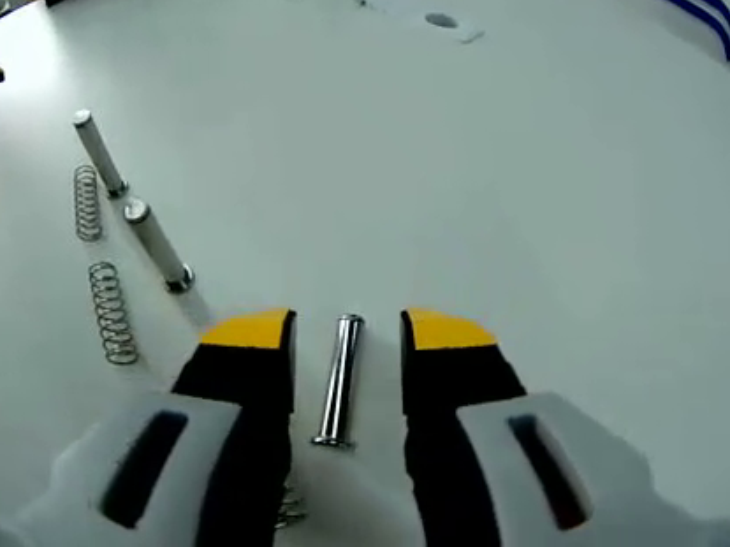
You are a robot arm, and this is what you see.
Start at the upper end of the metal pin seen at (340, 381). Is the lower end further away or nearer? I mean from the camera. nearer
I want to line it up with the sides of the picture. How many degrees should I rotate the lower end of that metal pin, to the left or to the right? turn it 9° right
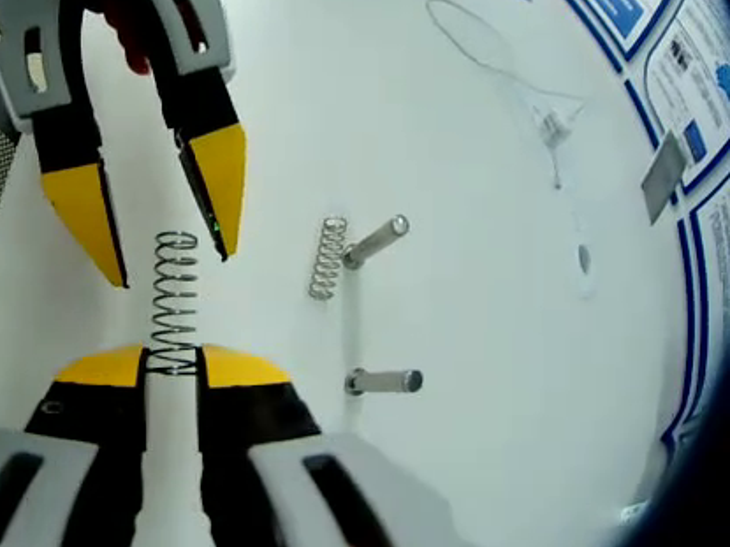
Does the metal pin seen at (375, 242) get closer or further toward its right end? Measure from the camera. closer
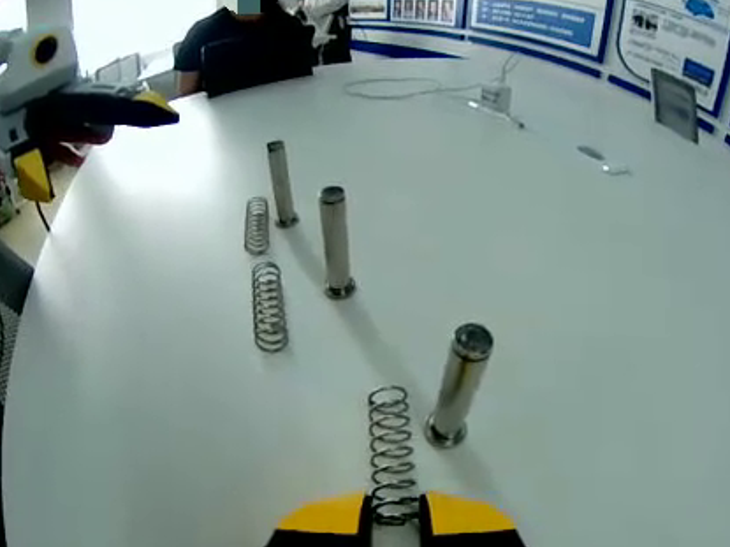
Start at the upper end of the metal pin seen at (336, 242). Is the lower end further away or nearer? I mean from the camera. further away
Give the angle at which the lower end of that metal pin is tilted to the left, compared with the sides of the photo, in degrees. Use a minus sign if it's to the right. -4
